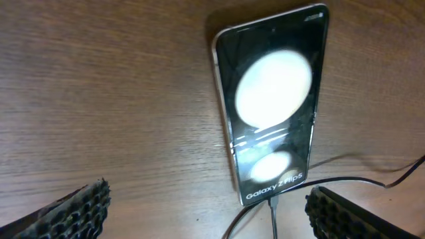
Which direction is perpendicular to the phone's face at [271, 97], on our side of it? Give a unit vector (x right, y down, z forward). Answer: x=0.31, y=0.54, z=-0.78
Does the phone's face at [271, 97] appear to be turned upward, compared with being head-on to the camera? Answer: Nope.
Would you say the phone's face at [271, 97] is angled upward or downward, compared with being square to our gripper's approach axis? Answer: Downward.
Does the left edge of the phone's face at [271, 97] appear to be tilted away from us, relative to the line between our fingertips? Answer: Nope.
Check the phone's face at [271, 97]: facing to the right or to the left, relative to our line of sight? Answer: To the right.
